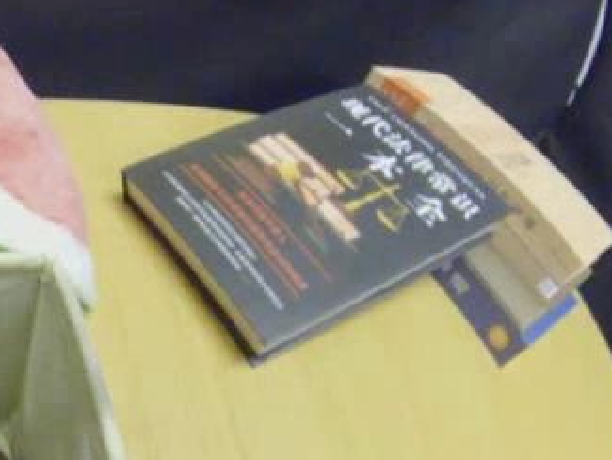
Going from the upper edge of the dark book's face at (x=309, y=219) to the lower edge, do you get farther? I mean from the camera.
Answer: no
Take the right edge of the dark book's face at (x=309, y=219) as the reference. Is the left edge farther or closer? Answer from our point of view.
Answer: closer
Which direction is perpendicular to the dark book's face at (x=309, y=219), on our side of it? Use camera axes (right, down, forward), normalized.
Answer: x=0.22, y=-0.57, z=-0.79
